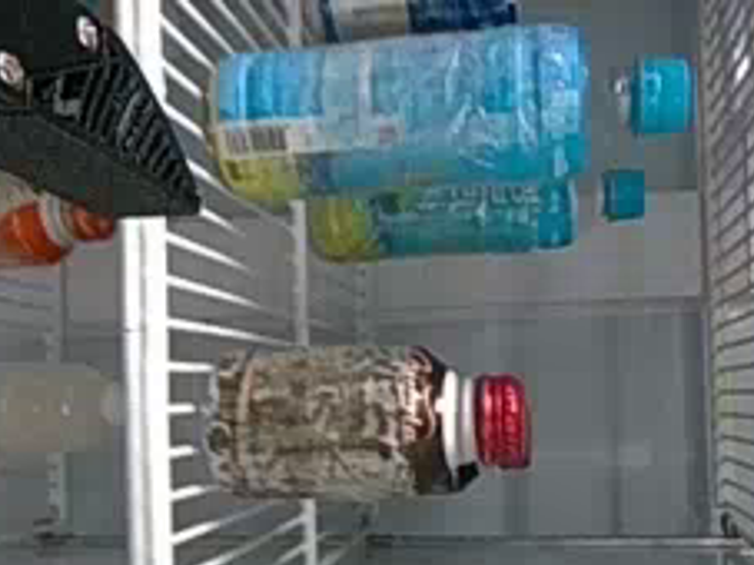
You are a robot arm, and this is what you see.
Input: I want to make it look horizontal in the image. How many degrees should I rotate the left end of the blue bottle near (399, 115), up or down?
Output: turn it up by 6°
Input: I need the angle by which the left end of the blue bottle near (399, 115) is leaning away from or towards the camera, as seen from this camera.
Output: away from the camera by 11°
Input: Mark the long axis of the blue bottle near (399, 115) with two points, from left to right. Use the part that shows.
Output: (208, 134) and (586, 97)
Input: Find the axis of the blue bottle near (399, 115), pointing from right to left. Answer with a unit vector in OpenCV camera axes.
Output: (-0.97, 0.07, 0.24)
